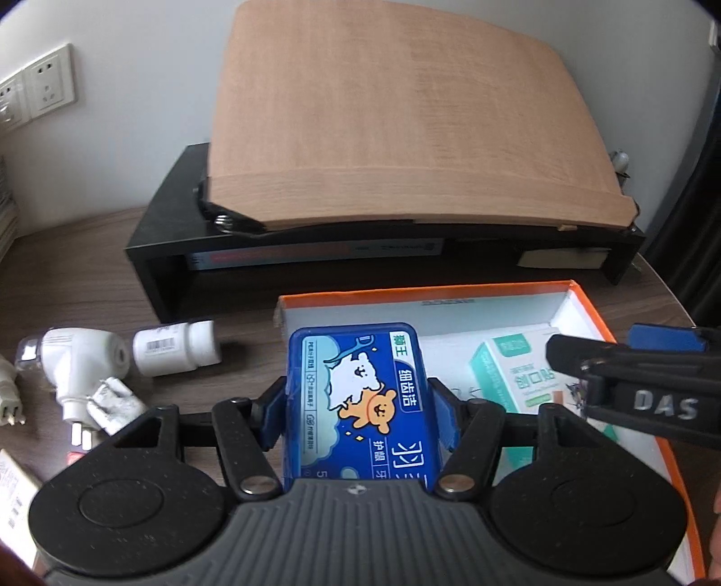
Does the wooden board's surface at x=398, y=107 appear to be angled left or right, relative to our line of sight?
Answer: right
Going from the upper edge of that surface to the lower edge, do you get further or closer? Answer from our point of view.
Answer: closer
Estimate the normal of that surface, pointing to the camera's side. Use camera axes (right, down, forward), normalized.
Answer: x=0.17, y=-0.17, z=-0.97
